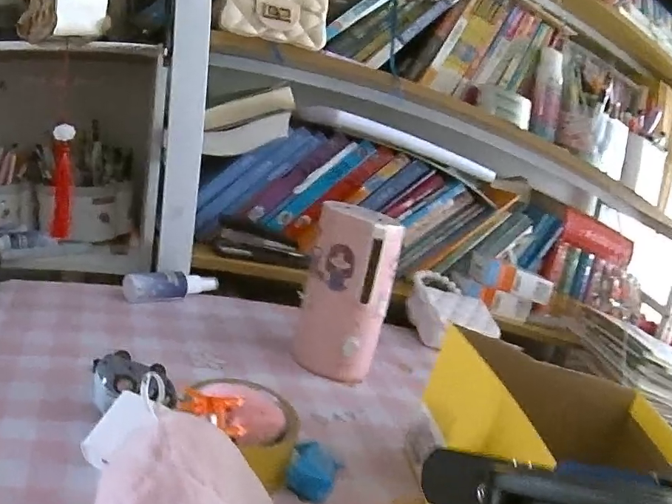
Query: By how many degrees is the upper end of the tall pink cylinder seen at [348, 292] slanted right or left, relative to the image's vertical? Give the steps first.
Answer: Ends: upper [365, 208]; lower [327, 377]
Result: 13° right
